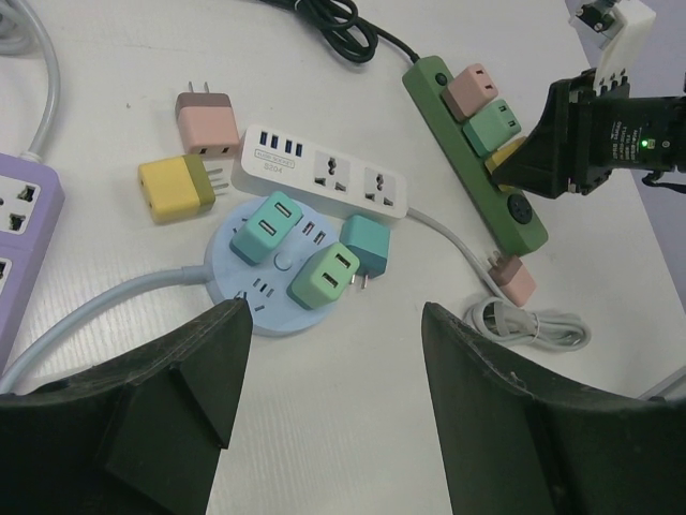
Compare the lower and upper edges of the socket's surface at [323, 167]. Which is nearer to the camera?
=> Lower.
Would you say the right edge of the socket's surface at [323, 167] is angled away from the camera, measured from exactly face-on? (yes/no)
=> Yes.
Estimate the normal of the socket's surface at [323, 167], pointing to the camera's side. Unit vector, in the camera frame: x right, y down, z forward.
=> (0.46, -0.27, -0.85)
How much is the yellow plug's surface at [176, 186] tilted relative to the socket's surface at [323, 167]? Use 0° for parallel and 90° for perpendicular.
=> 4 degrees.
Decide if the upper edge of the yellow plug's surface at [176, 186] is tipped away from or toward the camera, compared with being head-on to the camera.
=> Away.
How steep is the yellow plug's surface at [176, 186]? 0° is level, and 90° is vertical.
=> 3 degrees.
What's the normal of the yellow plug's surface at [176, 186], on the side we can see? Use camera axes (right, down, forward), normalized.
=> (0.42, -0.23, -0.88)
